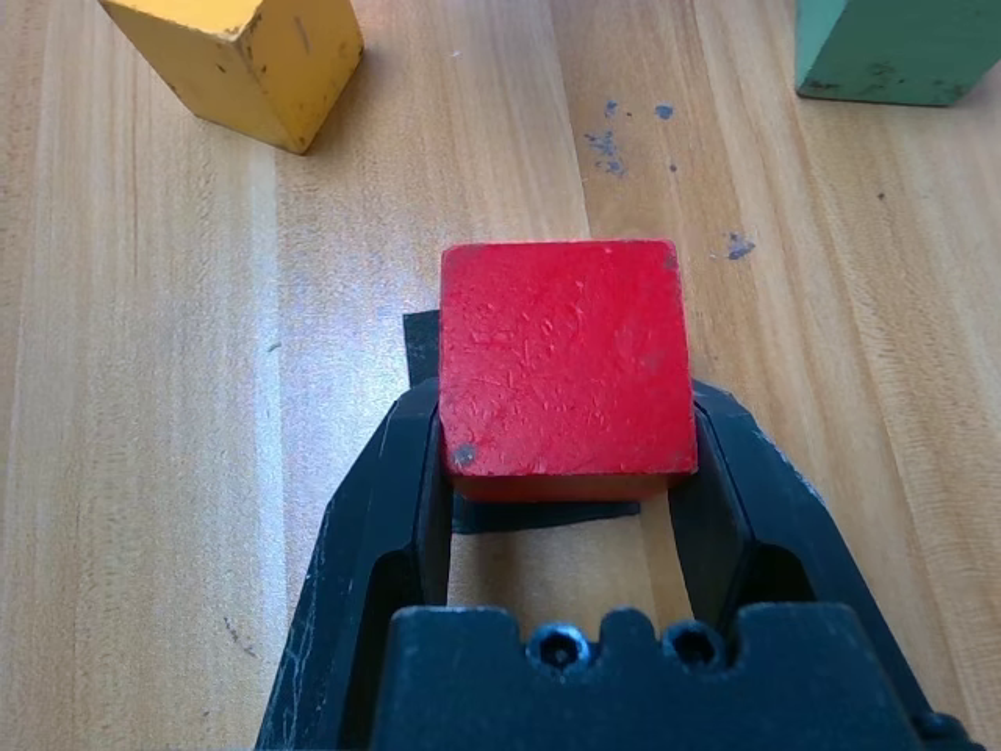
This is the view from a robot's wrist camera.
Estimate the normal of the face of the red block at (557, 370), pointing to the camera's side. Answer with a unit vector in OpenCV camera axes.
(-0.04, -0.29, -0.96)

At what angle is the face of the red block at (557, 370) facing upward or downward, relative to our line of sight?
17° upward

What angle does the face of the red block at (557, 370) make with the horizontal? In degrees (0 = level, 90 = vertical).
2°

